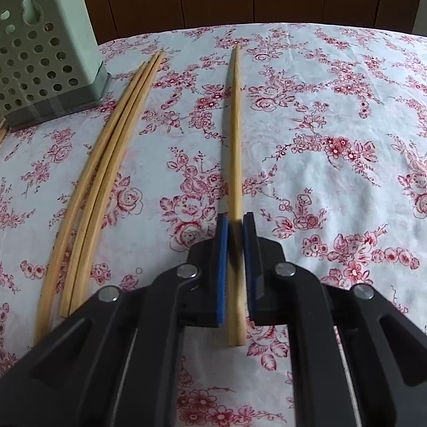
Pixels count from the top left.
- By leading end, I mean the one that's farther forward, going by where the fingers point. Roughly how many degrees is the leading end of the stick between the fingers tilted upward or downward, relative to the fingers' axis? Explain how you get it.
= Ends: upper (236,46); lower (235,345)
Axis, lower to upper (right, down, forward): (0.05, -0.89, 0.46)
Fingers: (0.08, -0.45, 0.89)
Result: Upward by 36°
